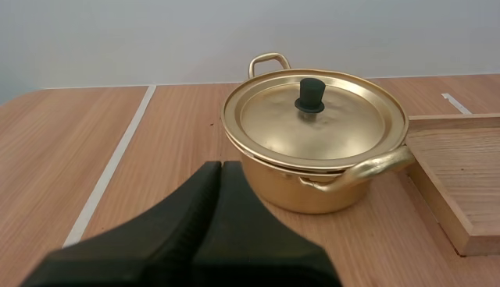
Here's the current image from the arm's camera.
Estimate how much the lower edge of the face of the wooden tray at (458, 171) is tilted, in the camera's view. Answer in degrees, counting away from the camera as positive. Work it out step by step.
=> Normal (right, down, forward): [-0.04, -0.78, -0.62]
Result: -51
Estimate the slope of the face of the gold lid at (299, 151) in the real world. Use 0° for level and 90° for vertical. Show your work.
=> Normal (right, down, forward): [-0.06, -0.79, -0.62]
Up: [-0.03, -0.78, -0.62]
Result: 2 degrees
